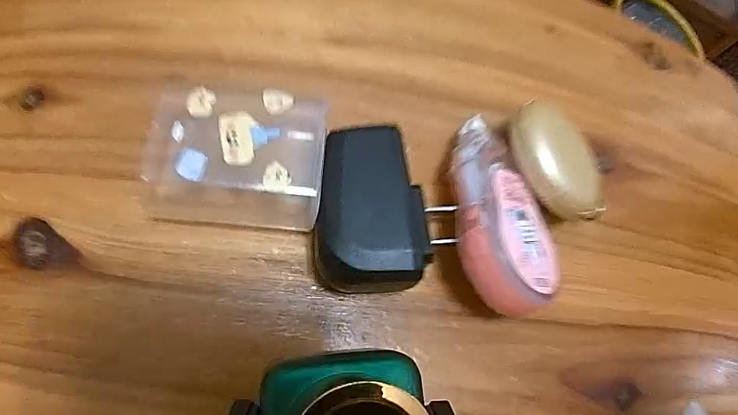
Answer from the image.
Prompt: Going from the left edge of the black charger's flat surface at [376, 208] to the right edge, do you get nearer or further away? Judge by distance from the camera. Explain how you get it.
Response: Normal (right, down, forward): x=0.19, y=-0.36, z=-0.91
Result: further away

